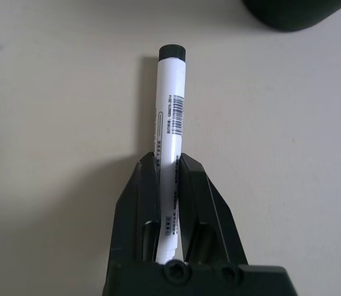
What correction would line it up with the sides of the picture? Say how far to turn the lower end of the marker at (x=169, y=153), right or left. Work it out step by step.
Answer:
Ends: lower (x=168, y=264); upper (x=169, y=44)
Result: 0 degrees
